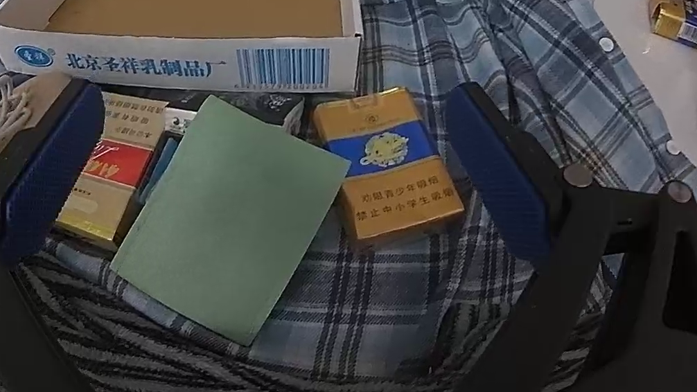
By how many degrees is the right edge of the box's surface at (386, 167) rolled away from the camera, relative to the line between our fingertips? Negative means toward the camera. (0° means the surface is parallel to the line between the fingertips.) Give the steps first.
Normal (right, down, forward): (0.00, -0.51, -0.86)
Line between the fingertips: (0.98, -0.05, 0.18)
Result: -7

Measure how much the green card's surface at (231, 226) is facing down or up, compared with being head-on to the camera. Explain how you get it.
Normal (right, down, forward): (0.08, 0.00, -1.00)
Result: 4 deg down

